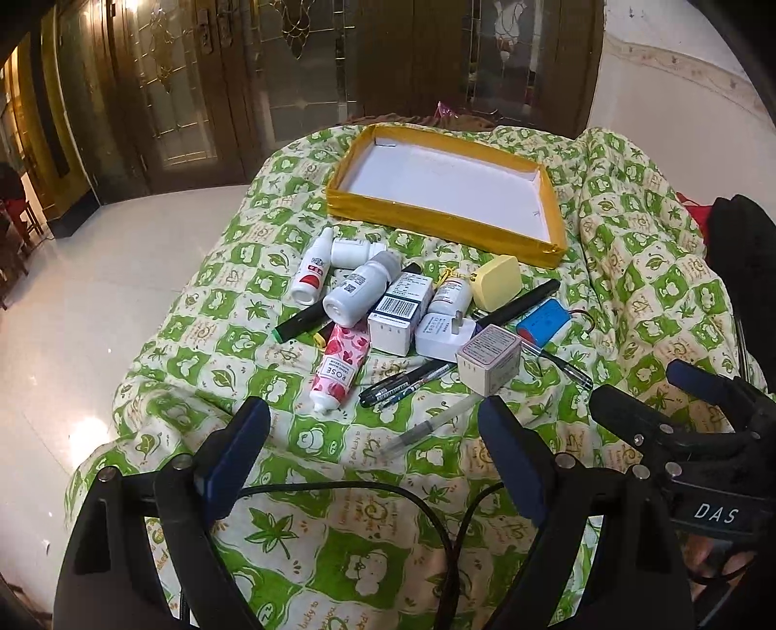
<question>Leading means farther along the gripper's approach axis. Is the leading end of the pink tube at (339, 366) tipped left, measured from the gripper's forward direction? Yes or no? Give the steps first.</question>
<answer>Ends: upper (359, 320); lower (320, 413)
Axis, lower to upper (right, down, forward): [0.26, -0.73, 0.64]
Fingers: [-0.06, -0.25, 0.97]
Result: no</answer>
